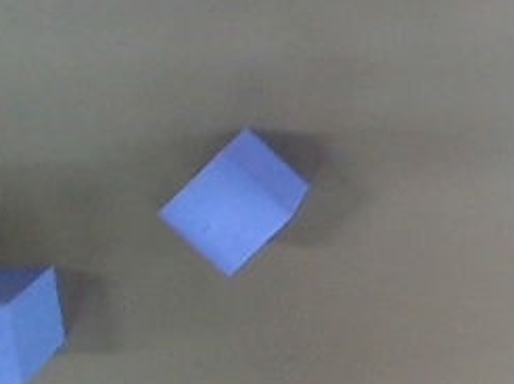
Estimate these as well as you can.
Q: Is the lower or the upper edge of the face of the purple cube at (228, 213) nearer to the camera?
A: upper
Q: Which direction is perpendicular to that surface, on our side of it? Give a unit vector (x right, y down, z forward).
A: x=-0.26, y=0.30, z=-0.92
